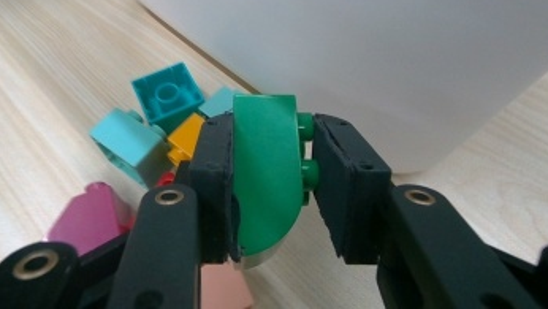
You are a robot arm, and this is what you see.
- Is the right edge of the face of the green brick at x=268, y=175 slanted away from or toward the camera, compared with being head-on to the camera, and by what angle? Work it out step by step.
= Normal (right, down, forward): [0.08, -0.24, -0.97]
Result: away from the camera by 4°
